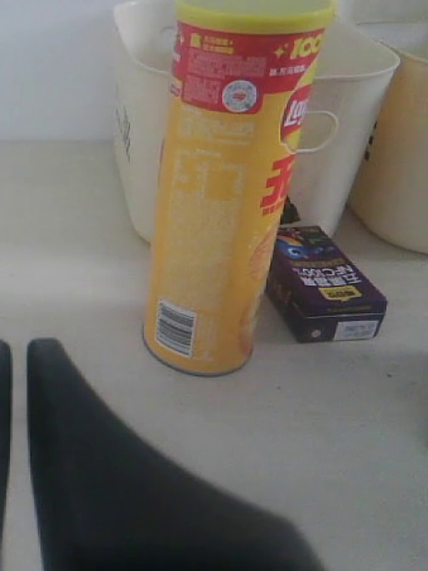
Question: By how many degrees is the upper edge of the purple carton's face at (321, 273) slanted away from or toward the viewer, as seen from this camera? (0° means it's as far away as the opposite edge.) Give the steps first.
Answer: Normal (right, down, forward): [0.15, -0.79, -0.60]
Result: 55° away

